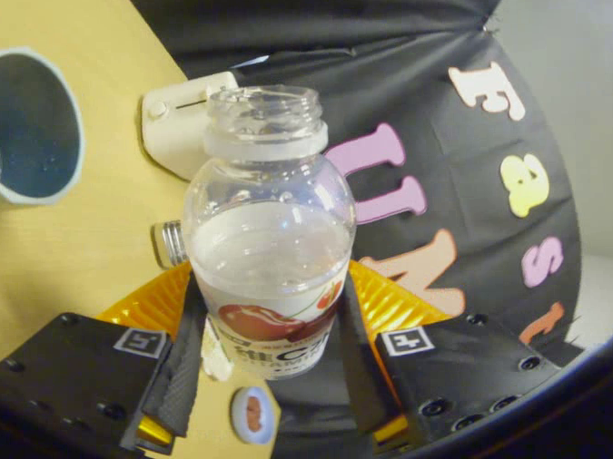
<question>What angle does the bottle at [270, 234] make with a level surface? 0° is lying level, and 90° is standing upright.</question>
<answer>21 deg.</answer>
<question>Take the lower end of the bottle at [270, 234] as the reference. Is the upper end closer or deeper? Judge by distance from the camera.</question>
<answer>Closer.</answer>
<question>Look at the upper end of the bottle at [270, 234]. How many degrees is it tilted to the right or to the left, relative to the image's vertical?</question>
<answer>To the left by 2 deg.</answer>
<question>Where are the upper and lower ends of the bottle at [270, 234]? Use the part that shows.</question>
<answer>[265, 86] and [277, 378]</answer>
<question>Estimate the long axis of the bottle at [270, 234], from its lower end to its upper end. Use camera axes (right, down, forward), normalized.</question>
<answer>[0.00, -0.93, -0.37]</answer>
